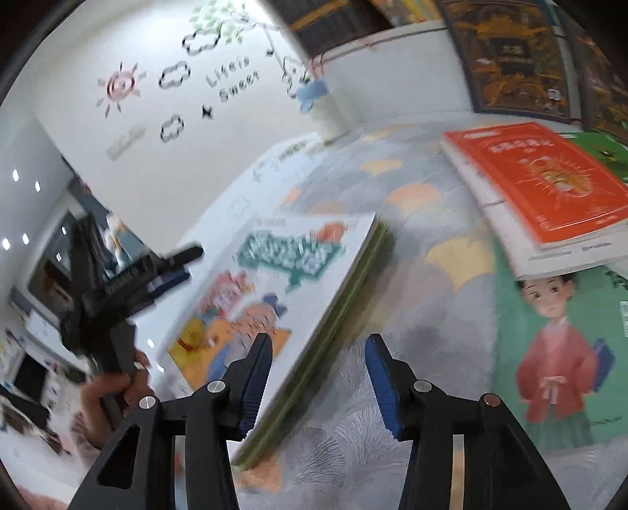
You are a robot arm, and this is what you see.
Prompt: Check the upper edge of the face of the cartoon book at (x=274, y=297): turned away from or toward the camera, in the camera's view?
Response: away from the camera

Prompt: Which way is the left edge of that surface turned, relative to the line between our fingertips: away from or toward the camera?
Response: away from the camera

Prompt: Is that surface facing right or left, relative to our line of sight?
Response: left

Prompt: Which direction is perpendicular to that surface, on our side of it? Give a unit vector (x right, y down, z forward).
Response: x=-0.45, y=-0.63, z=-0.63

